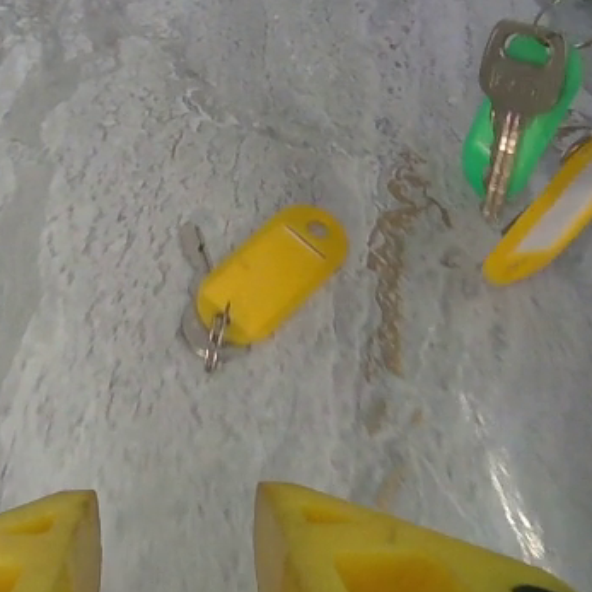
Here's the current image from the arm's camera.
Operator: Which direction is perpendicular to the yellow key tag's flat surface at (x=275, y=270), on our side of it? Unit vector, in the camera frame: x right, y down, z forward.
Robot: (0.25, -0.49, -0.83)
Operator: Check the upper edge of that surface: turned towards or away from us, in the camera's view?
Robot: Away
